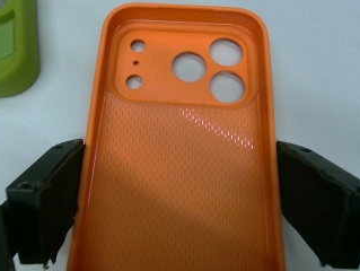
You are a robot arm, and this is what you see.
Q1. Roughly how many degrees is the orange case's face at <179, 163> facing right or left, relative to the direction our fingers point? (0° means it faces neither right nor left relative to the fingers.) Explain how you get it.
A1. Normal (right, down, forward): x=0.10, y=-0.31, z=-0.95
Fingers: x=-0.11, y=-0.31, z=0.95
Result: Left by 1 degree.

